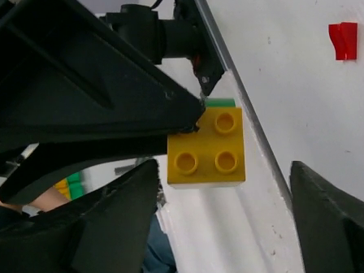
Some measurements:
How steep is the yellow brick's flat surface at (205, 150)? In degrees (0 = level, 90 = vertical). 62°.
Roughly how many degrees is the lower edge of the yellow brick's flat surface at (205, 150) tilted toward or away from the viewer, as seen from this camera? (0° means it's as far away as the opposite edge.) 6° toward.
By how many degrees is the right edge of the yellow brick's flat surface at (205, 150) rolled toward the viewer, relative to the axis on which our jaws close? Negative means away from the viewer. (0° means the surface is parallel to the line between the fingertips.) 0
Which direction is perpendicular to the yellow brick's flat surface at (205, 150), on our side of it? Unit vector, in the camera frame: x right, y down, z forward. x=-0.17, y=-0.15, z=-0.97
